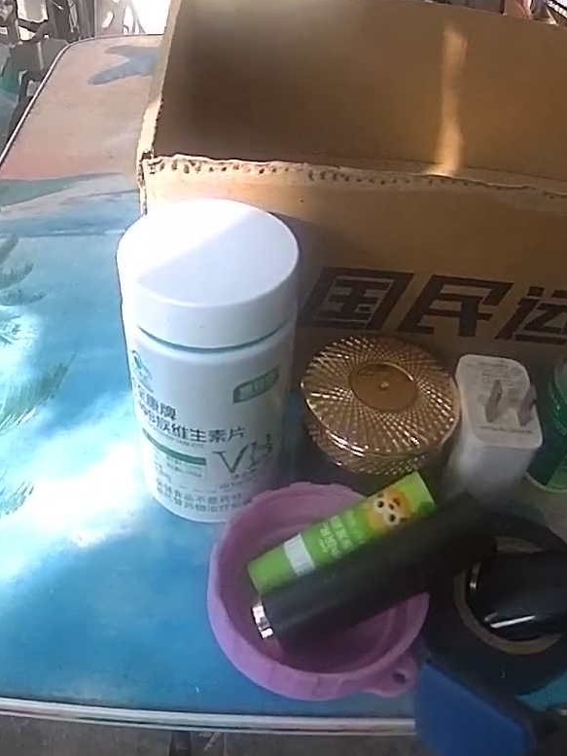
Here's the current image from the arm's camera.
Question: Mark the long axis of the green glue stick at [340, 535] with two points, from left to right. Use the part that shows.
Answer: [251, 580] and [429, 488]

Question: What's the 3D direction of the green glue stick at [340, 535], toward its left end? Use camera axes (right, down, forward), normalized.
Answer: x=-0.87, y=0.49, z=0.06

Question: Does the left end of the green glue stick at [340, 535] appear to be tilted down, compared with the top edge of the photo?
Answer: Yes.

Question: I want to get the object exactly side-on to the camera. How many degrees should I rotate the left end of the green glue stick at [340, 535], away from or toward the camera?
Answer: Turn it 5° toward the camera.

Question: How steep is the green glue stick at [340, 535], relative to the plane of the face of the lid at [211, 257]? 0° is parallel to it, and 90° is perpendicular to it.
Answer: 25°.

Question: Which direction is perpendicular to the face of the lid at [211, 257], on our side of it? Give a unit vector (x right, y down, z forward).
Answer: x=0.07, y=-0.65, z=-0.76

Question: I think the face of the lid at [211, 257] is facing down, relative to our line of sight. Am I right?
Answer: No.

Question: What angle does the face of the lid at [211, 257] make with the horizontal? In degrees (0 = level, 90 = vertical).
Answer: 3°.

